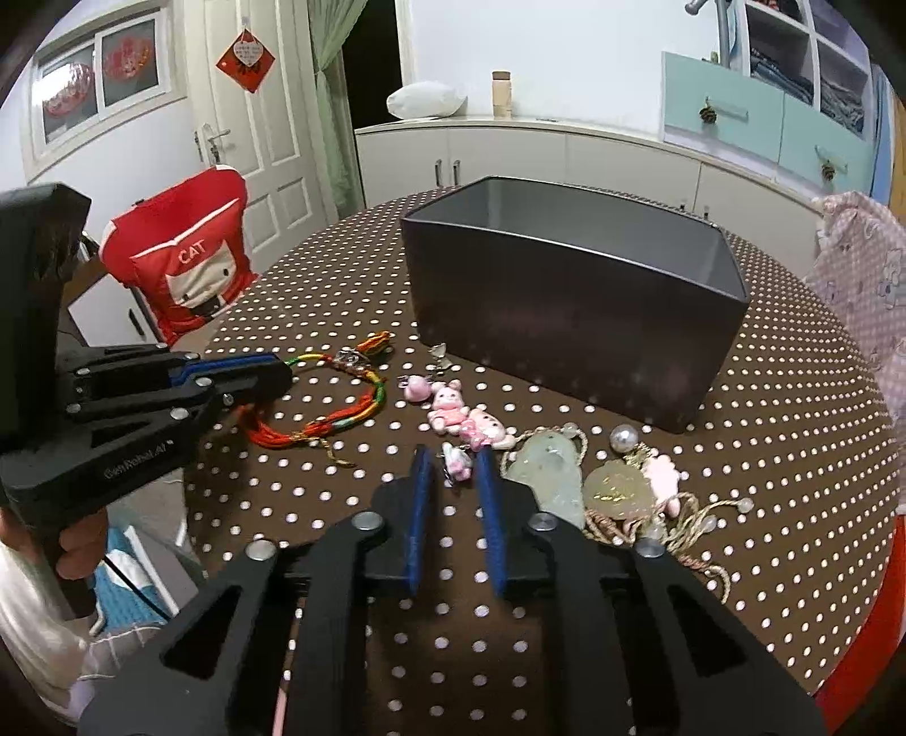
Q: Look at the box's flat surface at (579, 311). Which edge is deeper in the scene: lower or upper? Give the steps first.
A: Normal (right, down, forward): (-0.51, 0.61, -0.61)
Result: lower
